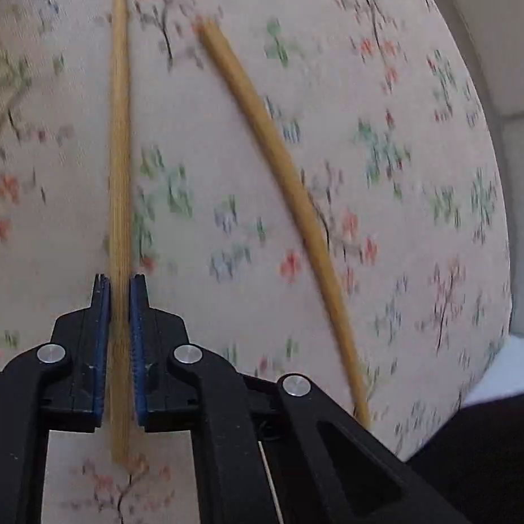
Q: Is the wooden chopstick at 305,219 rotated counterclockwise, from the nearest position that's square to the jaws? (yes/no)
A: yes
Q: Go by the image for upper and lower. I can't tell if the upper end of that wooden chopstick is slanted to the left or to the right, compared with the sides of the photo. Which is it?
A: left
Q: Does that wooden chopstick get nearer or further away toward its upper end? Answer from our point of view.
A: nearer
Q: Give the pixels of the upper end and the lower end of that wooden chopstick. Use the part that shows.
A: 202,22 and 364,430
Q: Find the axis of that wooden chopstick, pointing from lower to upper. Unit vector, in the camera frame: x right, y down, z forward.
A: (-0.39, -0.87, -0.30)
